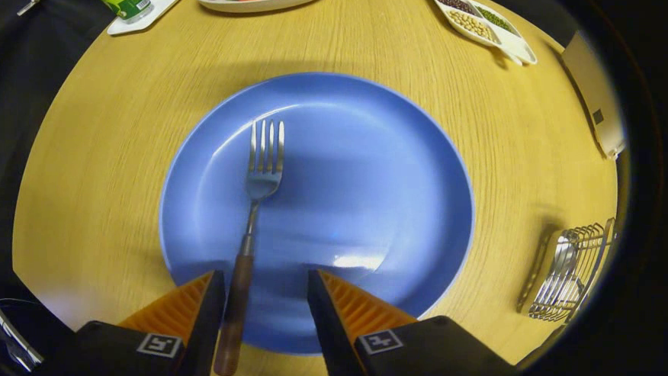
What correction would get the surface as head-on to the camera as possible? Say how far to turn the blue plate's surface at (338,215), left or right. Turn it left by 5°
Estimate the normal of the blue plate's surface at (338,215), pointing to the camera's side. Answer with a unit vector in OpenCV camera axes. (0.06, -0.22, -0.97)
